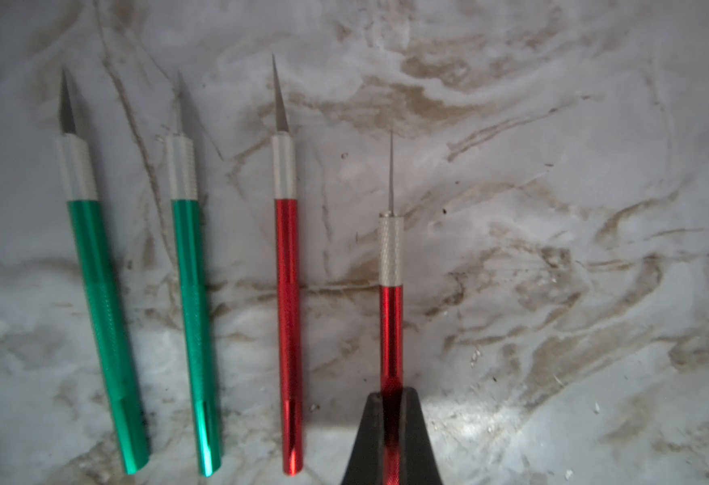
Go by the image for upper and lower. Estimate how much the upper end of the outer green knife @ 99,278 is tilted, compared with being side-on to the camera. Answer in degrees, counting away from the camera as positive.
-3

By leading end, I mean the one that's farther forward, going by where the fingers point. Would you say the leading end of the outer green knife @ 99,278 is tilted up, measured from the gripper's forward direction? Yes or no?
yes

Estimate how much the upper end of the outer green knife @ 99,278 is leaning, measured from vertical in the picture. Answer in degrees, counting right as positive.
-12

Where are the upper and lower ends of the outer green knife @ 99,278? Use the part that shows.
54,68 and 139,470

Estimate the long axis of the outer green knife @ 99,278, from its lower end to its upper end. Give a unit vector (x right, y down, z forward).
(-0.13, -0.99, -0.05)

